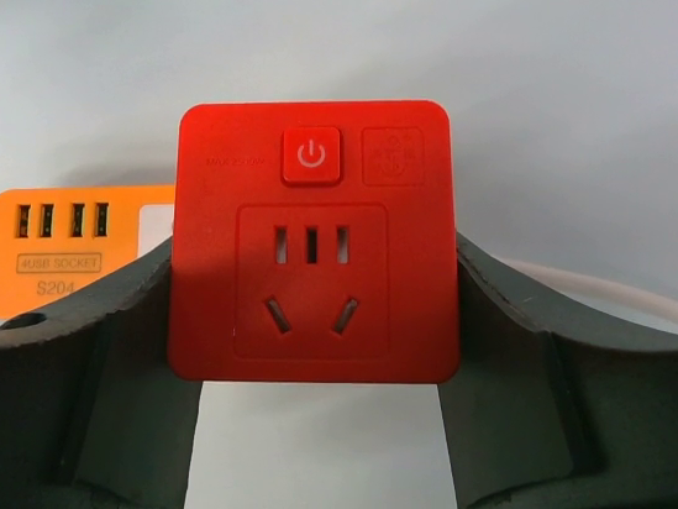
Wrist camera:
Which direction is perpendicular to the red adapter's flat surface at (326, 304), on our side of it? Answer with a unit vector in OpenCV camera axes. [0.03, -0.03, -1.00]
